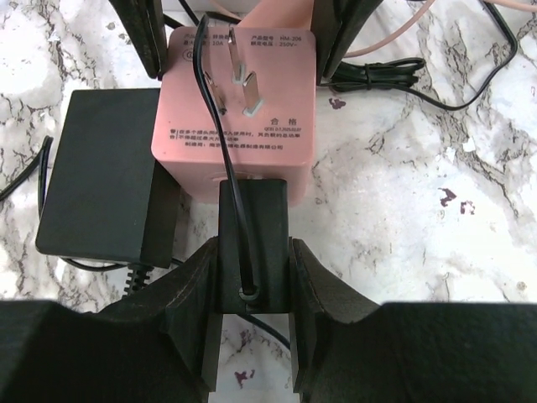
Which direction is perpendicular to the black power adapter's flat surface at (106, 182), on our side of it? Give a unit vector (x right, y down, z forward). [-0.08, -0.29, -0.95]
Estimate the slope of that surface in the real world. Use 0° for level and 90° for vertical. 2 degrees
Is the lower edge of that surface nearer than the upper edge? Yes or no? yes
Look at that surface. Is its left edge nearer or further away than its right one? further away
